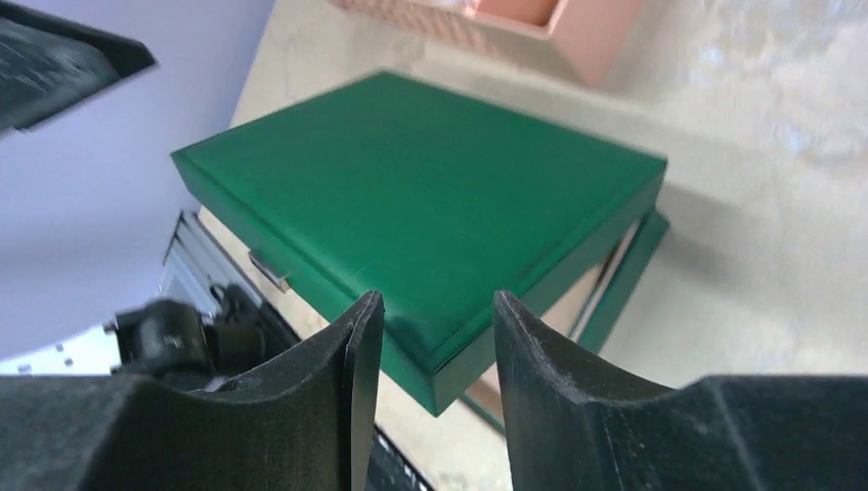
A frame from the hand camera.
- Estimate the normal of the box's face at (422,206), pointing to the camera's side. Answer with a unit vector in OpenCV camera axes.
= x=-0.08, y=-0.75, z=-0.66
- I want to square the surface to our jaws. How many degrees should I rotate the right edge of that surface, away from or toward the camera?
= Turn it away from the camera by 4 deg
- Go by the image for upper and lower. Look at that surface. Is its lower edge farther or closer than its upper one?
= Closer
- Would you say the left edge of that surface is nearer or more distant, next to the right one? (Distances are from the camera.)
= More distant
